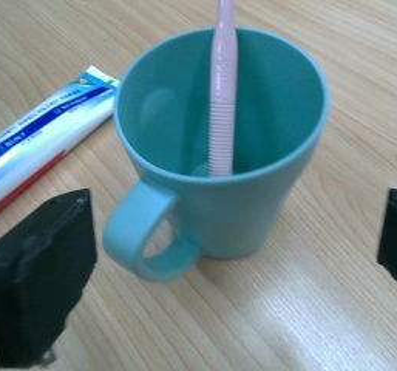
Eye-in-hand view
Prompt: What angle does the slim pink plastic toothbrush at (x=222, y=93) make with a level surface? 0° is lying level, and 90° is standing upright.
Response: 41 deg

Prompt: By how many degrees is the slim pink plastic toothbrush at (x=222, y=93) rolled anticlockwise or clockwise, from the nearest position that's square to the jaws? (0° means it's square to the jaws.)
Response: Clockwise by 1 deg

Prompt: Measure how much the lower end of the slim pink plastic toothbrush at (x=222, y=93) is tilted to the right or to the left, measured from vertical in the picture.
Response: Left by 1 deg

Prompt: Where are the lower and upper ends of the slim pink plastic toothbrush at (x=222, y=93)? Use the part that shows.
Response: (x=220, y=175) and (x=225, y=0)

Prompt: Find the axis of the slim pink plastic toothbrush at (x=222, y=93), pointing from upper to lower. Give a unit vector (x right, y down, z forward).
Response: [-0.01, 0.99, 0.16]

